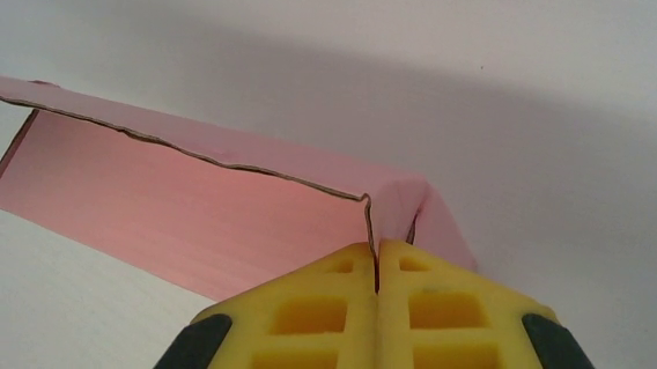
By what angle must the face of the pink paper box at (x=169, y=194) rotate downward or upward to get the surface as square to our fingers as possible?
turn it down by 37 deg
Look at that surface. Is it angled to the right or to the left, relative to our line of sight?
left
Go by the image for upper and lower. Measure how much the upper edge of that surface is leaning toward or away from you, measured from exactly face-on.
0 deg
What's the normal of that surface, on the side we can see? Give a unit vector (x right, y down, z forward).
[-0.45, 0.01, -0.89]
